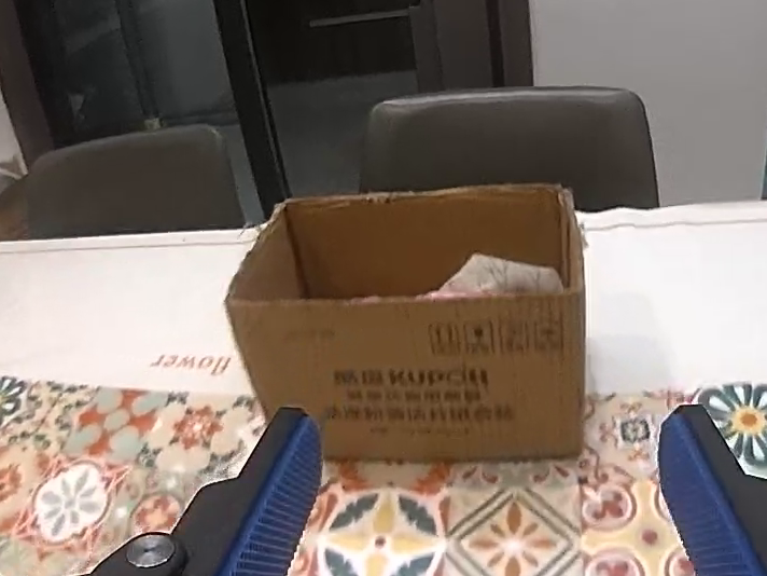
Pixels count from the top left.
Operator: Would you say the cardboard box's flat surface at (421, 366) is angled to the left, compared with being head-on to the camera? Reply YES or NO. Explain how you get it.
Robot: Normal (right, down, forward): [-0.17, 0.57, -0.80]
Result: YES
